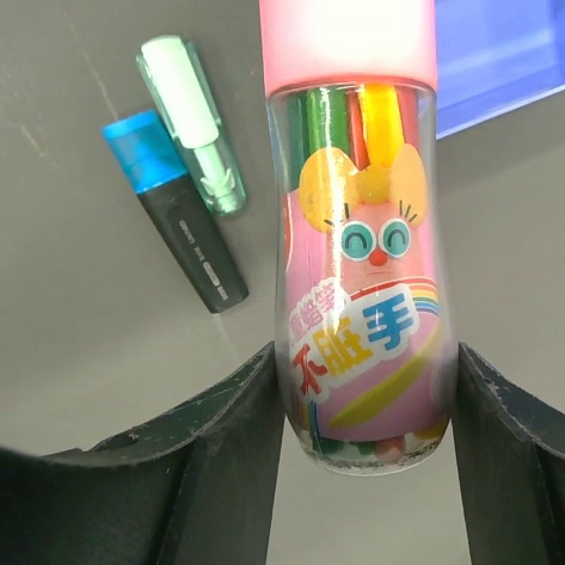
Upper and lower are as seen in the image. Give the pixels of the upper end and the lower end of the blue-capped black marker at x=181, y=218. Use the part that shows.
x=124, y=119 and x=231, y=306

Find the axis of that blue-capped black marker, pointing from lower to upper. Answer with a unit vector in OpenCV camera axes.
x=-0.42, y=-0.85, z=-0.32

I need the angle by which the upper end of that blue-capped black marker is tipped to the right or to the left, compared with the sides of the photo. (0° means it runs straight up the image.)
left by 30 degrees

